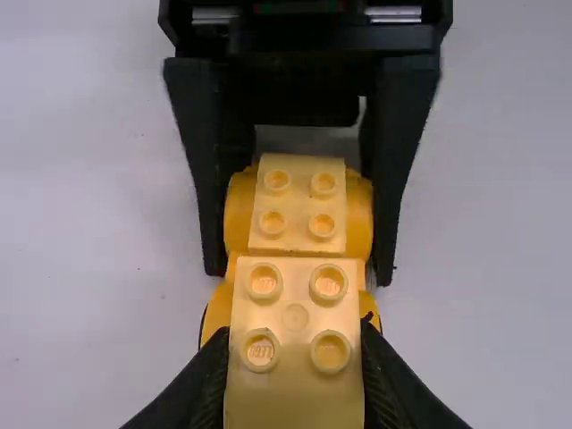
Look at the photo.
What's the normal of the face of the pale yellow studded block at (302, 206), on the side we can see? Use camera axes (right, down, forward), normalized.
x=-0.03, y=-0.42, z=-0.90
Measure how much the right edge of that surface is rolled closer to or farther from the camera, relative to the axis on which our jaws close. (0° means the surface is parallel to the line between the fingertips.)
closer to the camera by 1°
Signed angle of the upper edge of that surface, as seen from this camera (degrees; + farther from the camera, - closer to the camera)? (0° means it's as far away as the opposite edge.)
27
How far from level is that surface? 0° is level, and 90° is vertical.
3°
